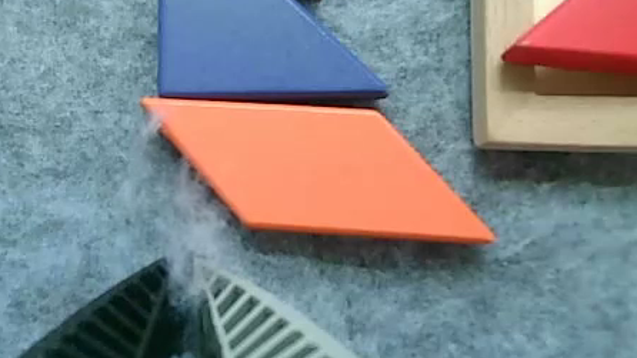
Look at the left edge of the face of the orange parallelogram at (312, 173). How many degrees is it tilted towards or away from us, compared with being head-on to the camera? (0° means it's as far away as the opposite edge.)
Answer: towards by 5 degrees
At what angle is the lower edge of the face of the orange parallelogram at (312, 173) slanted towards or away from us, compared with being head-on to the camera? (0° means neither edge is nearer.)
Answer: towards by 8 degrees
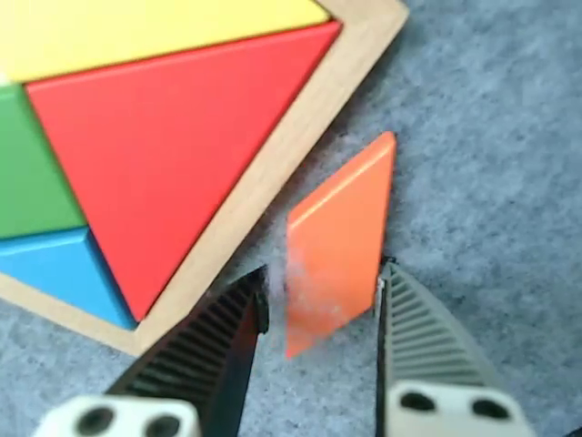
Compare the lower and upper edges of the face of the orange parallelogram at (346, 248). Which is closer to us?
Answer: upper
